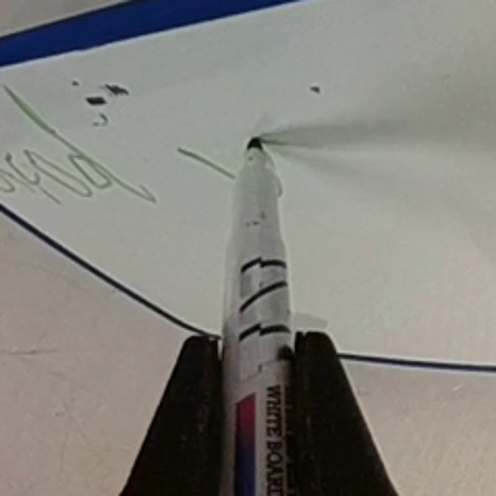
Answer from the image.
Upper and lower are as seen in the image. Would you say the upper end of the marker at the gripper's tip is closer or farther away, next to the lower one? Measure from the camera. Farther away.
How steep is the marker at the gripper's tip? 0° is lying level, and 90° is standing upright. 28 degrees.
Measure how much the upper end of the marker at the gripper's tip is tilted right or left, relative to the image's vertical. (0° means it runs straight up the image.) Left by 1 degree.
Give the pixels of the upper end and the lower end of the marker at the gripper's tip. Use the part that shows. x=255, y=140 and x=260, y=495
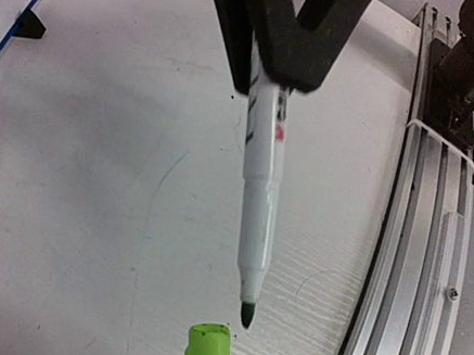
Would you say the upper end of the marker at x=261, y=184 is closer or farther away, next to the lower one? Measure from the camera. Farther away.
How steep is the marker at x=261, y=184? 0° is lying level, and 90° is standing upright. 23 degrees.
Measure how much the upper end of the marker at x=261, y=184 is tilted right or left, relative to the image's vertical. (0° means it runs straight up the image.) Right by 5 degrees.
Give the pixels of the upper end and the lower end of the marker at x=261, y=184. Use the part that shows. x=270, y=41 and x=246, y=327
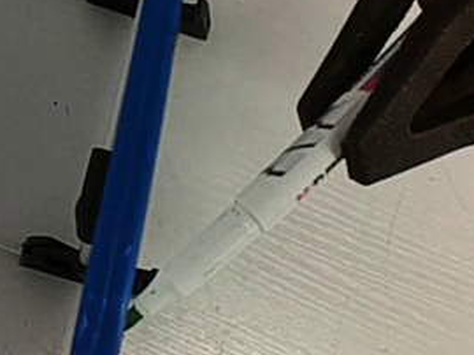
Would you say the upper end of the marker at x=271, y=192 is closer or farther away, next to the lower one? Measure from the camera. Farther away.
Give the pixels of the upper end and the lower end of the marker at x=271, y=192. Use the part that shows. x=404, y=47 and x=128, y=327
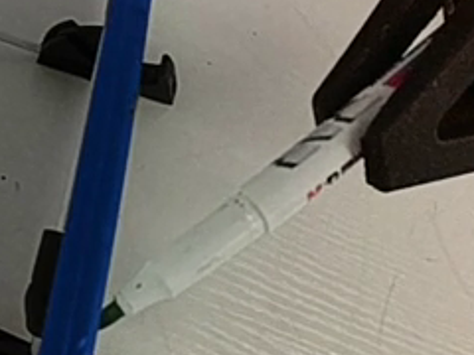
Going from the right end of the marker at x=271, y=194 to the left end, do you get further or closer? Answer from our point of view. Closer.
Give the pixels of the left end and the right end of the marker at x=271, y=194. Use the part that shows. x=102, y=327 and x=433, y=51
